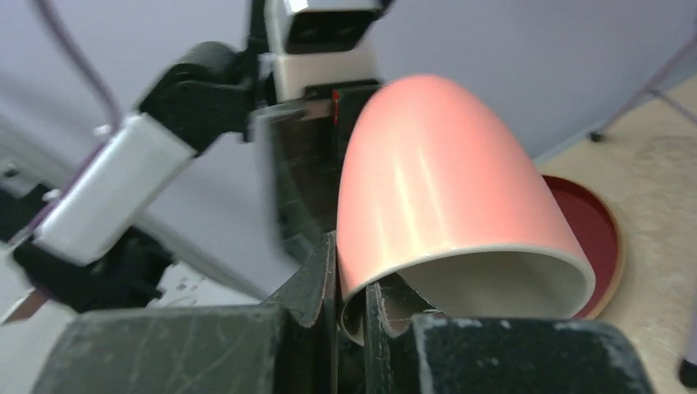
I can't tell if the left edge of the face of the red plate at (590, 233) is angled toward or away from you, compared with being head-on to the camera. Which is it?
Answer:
Away
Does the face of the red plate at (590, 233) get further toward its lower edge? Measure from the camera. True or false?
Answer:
False
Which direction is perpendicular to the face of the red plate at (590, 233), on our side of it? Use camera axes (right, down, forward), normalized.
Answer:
x=-0.73, y=-0.56, z=-0.40
